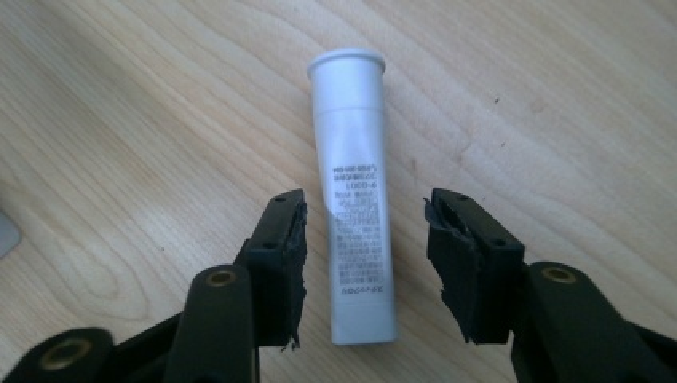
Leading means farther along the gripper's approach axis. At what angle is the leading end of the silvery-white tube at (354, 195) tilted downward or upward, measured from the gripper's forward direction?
upward by 68°

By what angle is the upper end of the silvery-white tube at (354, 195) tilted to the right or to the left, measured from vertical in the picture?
to the left by 4°

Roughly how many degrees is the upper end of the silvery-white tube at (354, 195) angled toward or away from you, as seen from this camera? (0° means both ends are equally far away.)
away from me by 4°

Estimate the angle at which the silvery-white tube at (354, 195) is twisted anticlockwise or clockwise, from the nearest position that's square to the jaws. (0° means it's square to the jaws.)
anticlockwise by 5°

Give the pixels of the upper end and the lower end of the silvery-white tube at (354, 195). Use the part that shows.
(343, 49) and (365, 342)

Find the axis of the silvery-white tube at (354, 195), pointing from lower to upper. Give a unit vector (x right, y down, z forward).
[-0.07, -0.99, 0.08]

